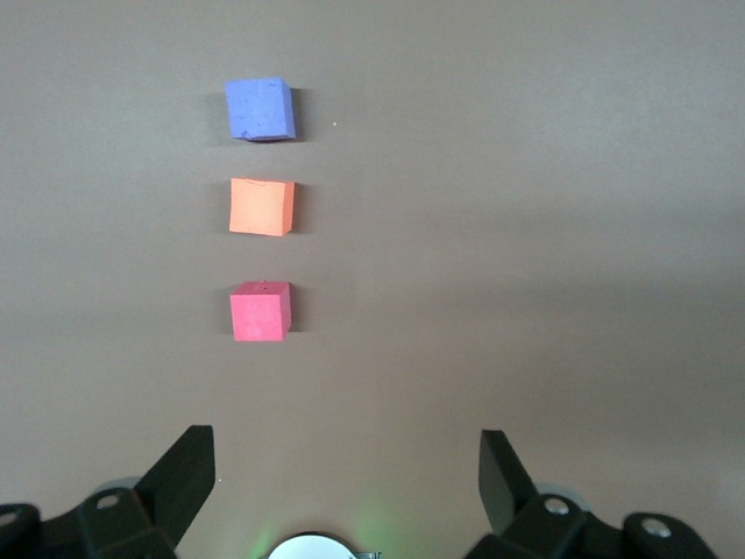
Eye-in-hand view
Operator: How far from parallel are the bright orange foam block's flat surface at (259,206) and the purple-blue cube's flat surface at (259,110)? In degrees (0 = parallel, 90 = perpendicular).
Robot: 3°
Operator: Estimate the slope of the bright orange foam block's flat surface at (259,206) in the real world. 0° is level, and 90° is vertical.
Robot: 1°
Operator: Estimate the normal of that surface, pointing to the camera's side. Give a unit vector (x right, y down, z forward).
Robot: [0.01, 0.25, -0.97]
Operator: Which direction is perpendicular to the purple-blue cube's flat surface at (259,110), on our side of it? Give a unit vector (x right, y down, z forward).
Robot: [0.04, 0.22, -0.97]
